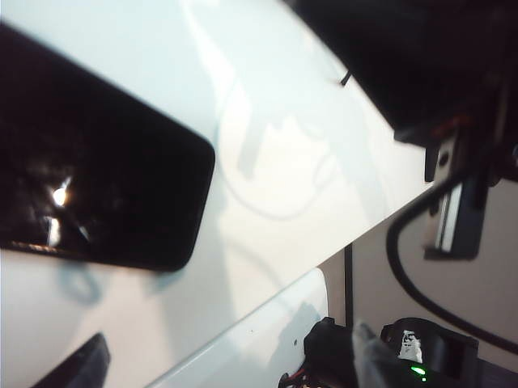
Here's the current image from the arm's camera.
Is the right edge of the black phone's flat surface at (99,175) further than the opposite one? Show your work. Normal (right, down, forward): x=0.81, y=0.04, z=-0.58
Result: Yes
